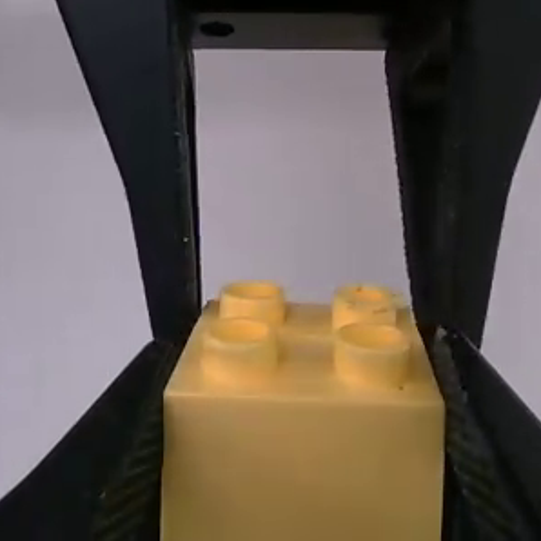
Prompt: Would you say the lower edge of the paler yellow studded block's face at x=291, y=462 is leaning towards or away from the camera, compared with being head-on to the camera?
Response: Away from the camera

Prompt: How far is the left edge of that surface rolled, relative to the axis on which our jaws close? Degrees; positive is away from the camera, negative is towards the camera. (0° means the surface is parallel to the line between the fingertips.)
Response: 1

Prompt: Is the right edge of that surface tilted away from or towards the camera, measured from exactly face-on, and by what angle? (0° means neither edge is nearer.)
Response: 2 degrees towards the camera

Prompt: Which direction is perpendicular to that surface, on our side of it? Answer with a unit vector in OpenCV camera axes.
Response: [-0.06, 0.29, -0.96]

